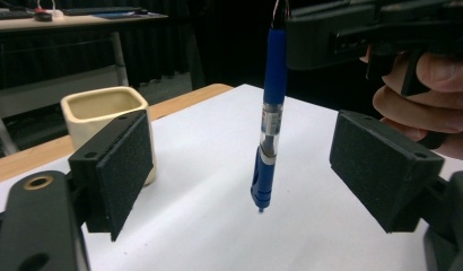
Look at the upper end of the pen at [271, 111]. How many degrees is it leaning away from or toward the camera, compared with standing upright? 3° toward
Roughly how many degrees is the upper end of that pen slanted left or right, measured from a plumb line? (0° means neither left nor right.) 1° left
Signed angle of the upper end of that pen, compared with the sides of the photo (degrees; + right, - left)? 6
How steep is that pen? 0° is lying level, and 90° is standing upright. 87°
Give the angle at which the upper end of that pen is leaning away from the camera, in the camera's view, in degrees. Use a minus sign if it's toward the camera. -33
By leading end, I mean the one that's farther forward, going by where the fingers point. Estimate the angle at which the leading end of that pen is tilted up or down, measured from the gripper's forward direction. 74° down
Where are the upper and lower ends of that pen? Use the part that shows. [283, 0] and [260, 212]
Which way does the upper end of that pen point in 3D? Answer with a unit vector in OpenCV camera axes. x=0.01, y=-0.83, z=-0.55
